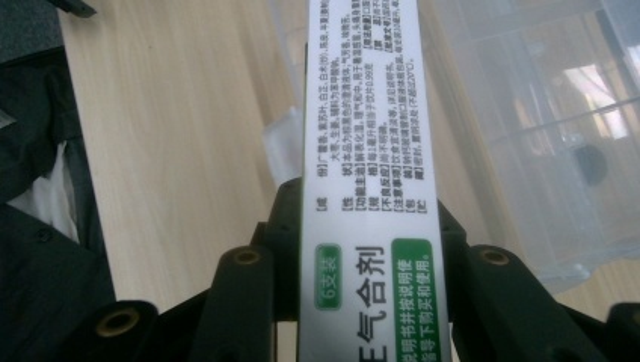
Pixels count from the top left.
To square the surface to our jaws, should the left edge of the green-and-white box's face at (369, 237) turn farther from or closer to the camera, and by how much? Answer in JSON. {"turn": "farther", "degrees": 1}
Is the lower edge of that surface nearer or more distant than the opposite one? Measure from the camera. nearer
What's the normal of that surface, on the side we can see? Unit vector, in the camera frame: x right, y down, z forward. x=0.03, y=-0.32, z=-0.95
